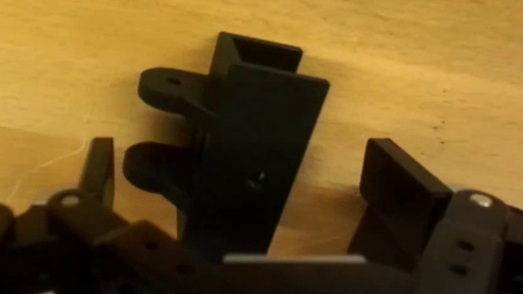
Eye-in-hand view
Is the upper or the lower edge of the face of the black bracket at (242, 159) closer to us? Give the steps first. Normal (right, down, forward): (0.15, 0.50, -0.86)
Result: Upper.
